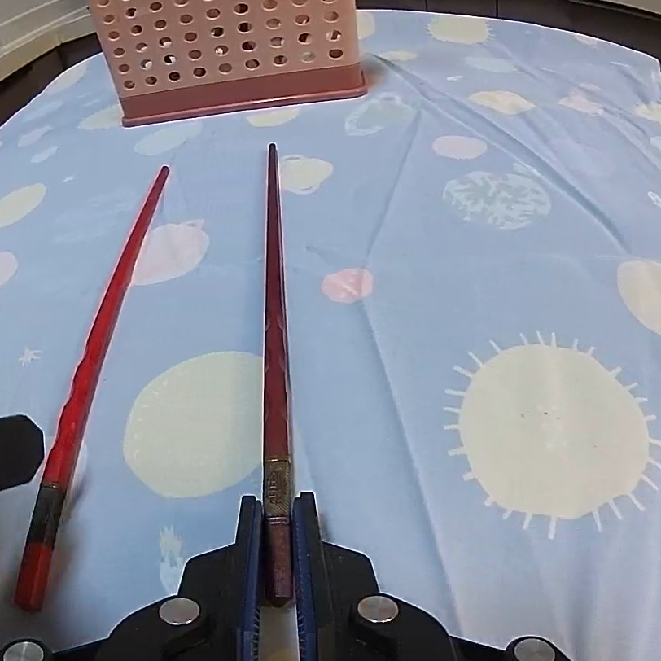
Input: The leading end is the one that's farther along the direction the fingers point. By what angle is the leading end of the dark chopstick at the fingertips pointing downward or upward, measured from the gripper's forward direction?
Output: Upward by 36°.
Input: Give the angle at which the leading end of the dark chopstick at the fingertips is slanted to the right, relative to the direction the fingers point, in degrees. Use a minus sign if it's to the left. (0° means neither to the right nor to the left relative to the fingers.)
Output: -1
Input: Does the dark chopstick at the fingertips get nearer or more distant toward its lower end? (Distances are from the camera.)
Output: Nearer.
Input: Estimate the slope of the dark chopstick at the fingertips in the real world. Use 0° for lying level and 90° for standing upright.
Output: 1°.
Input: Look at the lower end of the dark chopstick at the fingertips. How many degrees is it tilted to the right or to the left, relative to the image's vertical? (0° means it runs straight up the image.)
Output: To the right by 1°.
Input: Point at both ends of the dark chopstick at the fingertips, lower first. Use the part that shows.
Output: (280,606) and (272,144)
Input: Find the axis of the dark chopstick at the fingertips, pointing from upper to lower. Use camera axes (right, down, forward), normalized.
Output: x=0.09, y=0.70, z=-0.71
